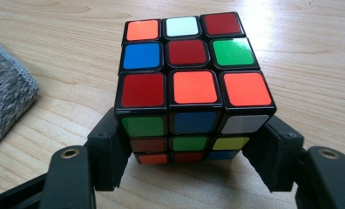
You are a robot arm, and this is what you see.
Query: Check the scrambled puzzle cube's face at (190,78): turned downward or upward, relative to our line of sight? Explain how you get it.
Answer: Normal (right, down, forward): x=-0.01, y=-0.52, z=-0.86
Result: Upward
